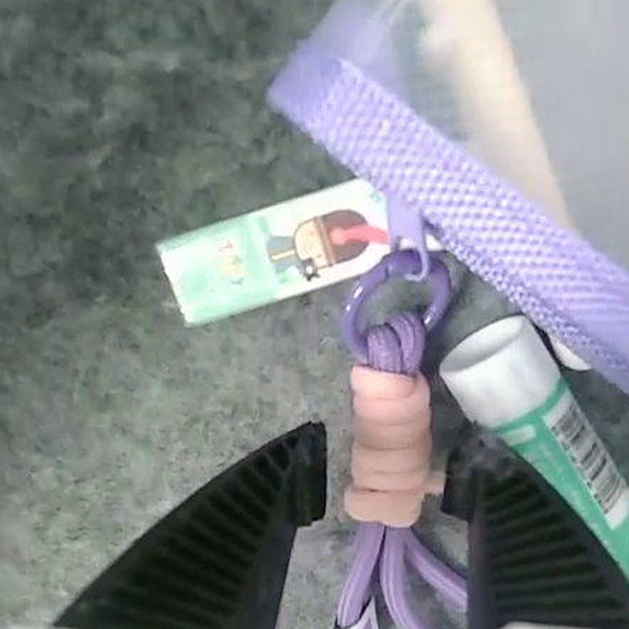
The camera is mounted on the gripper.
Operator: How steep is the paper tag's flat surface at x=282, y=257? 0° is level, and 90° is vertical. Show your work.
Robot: Normal (right, down, forward): (-0.10, 0.14, -0.99)
Up: (-0.09, 0.17, -0.98)
Result: 2 degrees.
